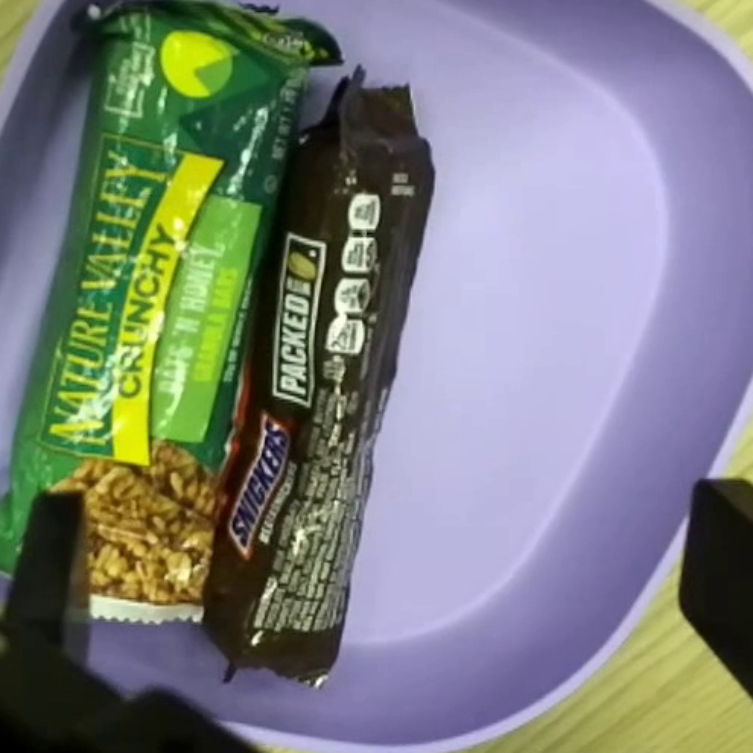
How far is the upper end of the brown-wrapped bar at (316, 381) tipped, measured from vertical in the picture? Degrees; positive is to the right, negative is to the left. 10
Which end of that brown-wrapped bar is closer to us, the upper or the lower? the upper end
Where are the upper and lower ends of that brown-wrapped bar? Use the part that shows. (368, 73) and (266, 681)
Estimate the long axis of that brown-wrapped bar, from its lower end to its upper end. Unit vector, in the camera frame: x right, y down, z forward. [0.17, -0.97, -0.19]
